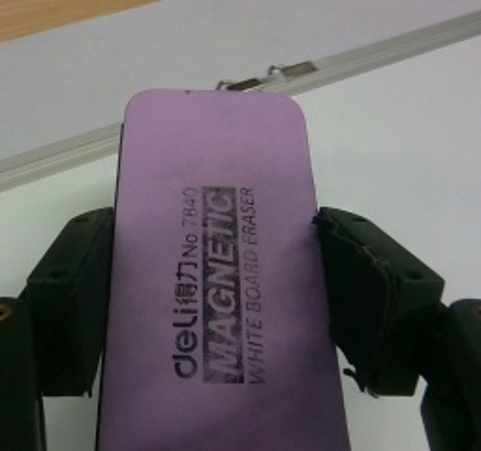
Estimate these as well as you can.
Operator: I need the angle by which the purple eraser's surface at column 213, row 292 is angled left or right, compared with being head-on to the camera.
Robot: 7° right
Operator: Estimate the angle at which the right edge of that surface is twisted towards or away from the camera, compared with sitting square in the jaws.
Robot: 2° away from the camera
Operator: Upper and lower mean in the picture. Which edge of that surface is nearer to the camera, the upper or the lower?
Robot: The lower edge
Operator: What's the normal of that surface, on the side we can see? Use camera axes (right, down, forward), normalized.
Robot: x=0.18, y=-0.41, z=-0.89
